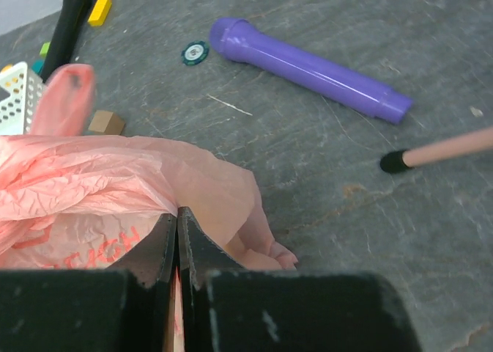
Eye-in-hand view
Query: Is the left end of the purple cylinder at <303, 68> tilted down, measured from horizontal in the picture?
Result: Nope
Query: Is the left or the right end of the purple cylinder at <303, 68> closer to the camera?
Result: Right
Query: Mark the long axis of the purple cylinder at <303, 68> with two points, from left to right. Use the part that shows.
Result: <211, 28> and <405, 114>
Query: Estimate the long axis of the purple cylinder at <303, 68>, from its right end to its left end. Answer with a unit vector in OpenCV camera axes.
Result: [-0.78, -0.54, 0.32]
